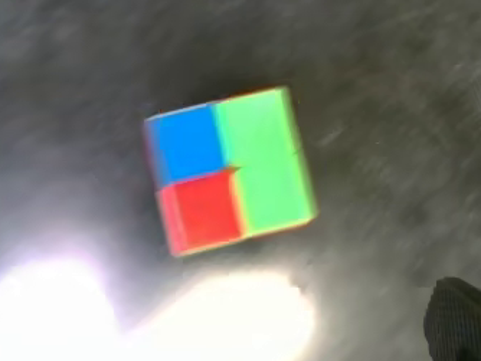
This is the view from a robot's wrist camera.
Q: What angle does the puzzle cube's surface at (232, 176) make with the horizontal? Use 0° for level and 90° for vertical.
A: 1 degree.
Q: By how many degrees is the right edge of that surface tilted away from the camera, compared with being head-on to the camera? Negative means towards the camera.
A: 4
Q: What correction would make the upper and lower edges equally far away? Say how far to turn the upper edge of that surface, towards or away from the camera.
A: Turn it 2 degrees away from the camera.
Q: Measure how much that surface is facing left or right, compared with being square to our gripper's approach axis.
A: 1 degree right.
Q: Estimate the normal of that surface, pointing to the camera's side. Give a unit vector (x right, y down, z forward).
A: (0.09, 0.04, -0.99)
